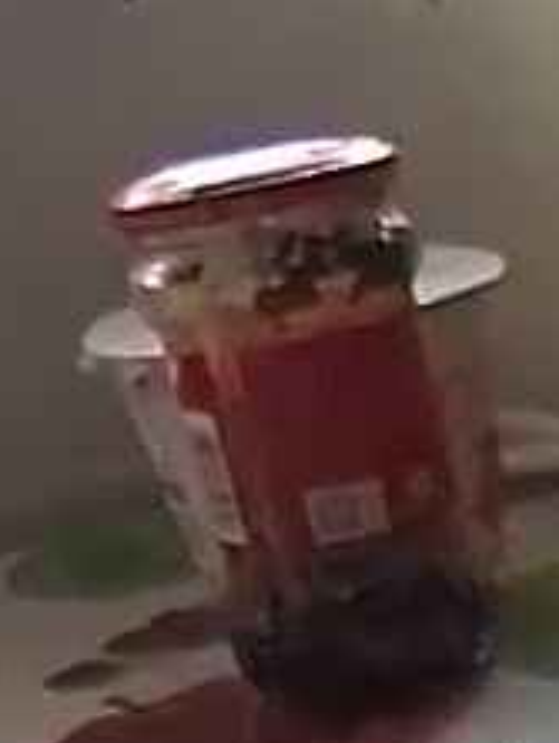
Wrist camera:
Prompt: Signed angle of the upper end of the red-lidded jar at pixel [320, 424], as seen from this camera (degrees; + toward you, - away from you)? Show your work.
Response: Ends: upper [254, 145]; lower [380, 707]
Axis, lower to upper (right, down, forward): [-0.20, -0.96, -0.21]
Result: 14

